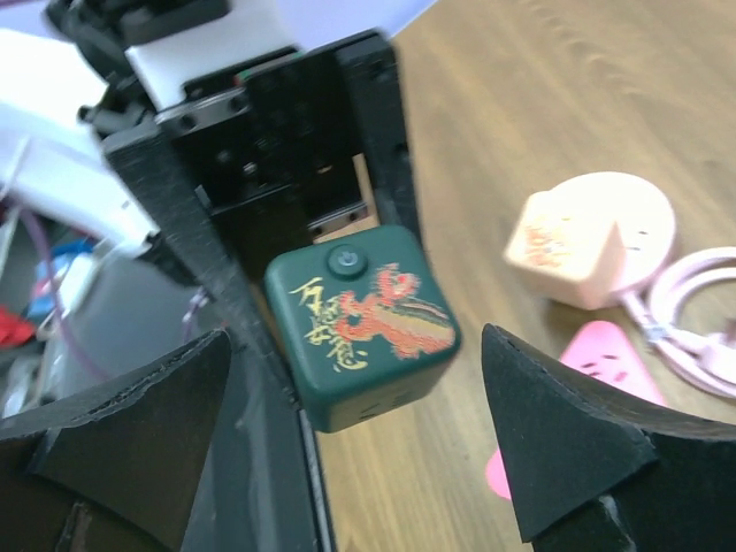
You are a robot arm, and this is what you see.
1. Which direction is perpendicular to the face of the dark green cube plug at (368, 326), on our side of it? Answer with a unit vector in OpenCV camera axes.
[0.02, -0.43, -0.90]
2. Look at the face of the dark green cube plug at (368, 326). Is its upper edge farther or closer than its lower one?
farther
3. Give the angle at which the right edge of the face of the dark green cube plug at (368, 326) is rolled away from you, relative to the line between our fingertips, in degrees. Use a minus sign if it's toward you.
2
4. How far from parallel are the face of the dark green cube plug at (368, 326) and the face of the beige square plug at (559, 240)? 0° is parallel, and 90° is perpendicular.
34°
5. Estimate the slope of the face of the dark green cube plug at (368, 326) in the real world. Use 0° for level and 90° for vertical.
35°
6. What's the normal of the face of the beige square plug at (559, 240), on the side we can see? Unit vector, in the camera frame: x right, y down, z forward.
[-0.54, -0.36, -0.76]
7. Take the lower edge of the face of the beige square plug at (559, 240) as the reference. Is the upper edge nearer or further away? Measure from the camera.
further away
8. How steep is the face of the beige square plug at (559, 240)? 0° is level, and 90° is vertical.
2°
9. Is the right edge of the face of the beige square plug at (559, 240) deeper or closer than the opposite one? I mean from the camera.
closer
